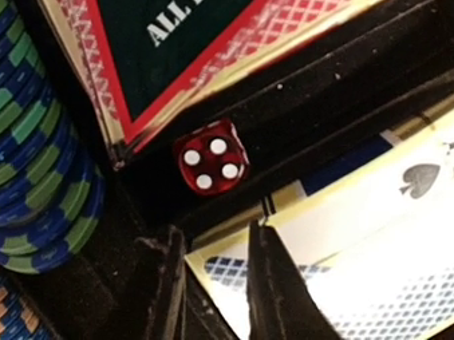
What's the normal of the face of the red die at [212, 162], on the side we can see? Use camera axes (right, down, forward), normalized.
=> x=0.07, y=0.27, z=-0.96
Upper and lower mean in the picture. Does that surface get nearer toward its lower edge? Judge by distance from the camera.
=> No
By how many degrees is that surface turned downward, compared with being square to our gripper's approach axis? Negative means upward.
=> -30
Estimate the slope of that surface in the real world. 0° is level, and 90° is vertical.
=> 5°
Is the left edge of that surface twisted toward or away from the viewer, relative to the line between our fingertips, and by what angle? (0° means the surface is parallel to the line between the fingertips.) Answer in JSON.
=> {"direction": "toward", "degrees": 3}
